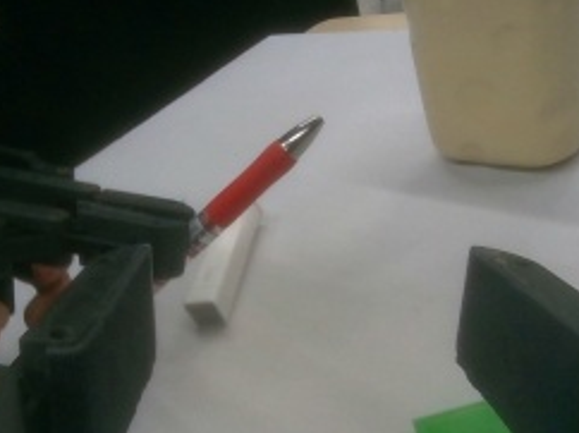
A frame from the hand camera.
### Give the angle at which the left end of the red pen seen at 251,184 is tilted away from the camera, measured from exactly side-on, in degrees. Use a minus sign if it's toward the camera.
9

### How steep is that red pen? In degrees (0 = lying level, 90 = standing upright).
21 degrees

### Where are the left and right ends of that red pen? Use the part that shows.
182,249 and 321,118

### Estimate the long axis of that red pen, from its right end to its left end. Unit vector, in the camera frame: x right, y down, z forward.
x=-0.74, y=0.66, z=0.14

